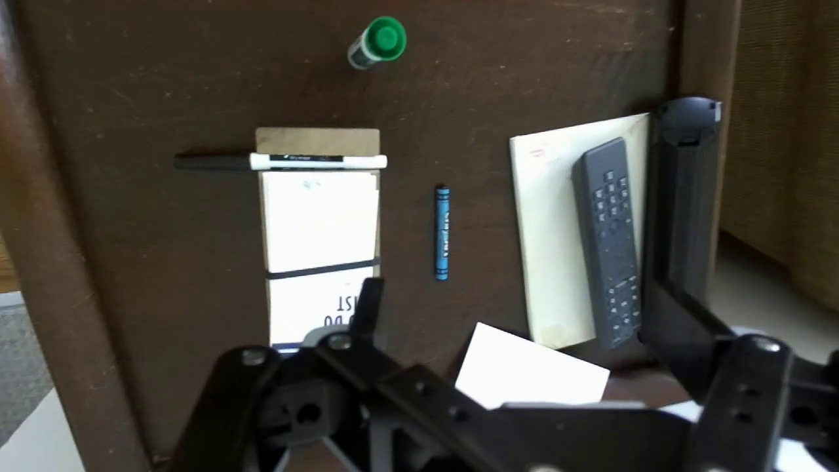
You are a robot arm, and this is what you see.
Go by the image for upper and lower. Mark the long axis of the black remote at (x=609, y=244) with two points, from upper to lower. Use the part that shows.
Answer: (x=598, y=141) and (x=621, y=349)
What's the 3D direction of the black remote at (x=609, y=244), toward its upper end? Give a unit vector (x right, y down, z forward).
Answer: [-0.24, -0.91, -0.35]
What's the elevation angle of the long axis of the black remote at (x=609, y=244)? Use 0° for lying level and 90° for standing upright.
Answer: 2 degrees
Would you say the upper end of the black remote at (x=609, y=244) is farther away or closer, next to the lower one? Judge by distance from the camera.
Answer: Closer
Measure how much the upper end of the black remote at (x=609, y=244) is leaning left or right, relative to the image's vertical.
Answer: 6 degrees left
